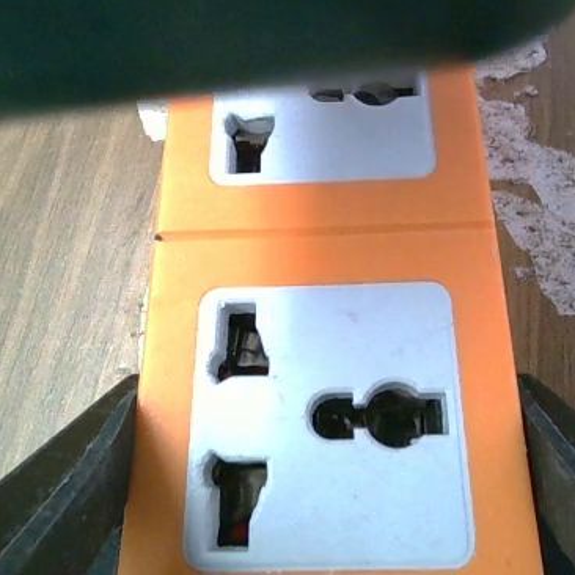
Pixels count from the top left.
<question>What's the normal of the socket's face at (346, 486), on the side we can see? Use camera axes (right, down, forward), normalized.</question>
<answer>(-0.14, -0.30, -0.94)</answer>
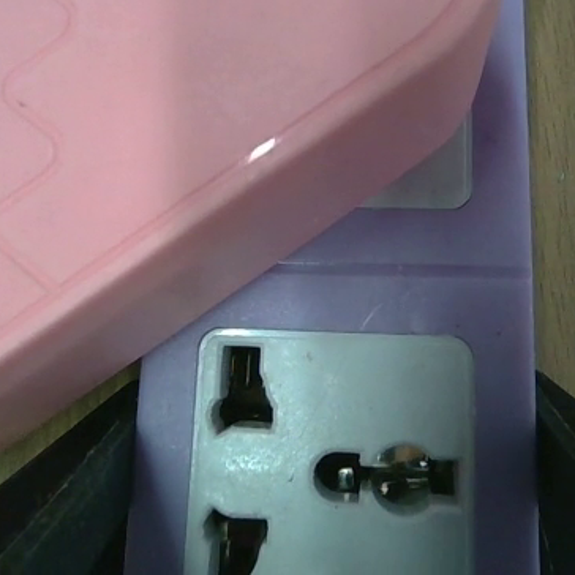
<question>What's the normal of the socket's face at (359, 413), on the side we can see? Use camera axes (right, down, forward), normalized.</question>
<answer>(-0.18, -0.02, -0.98)</answer>
